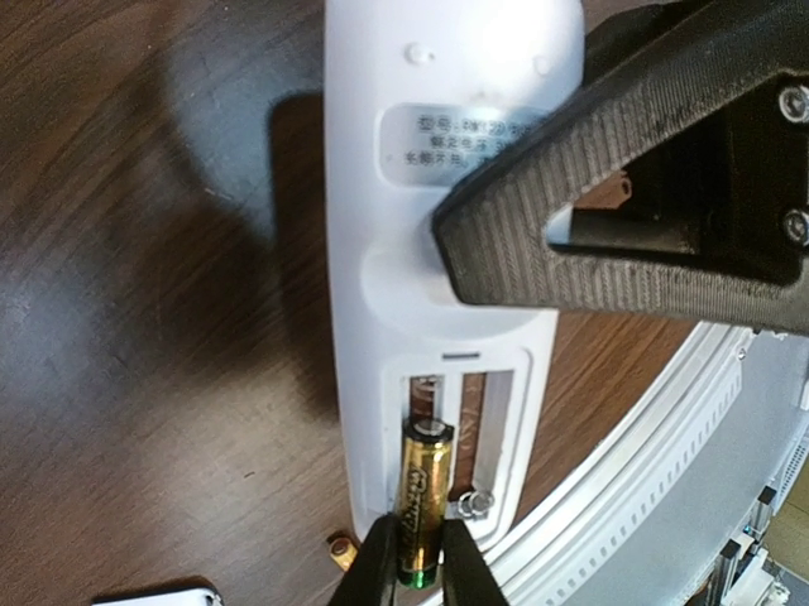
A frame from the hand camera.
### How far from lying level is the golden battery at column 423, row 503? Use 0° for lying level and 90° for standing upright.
1°

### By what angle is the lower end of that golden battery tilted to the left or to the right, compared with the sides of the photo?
to the left by 5°

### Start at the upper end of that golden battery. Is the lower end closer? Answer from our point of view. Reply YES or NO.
NO

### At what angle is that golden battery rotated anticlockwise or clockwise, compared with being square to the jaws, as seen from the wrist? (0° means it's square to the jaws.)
clockwise by 3°

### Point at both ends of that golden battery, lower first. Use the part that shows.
column 416, row 588 and column 430, row 418

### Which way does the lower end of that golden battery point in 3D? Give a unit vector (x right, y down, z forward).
x=-0.05, y=0.98, z=0.19

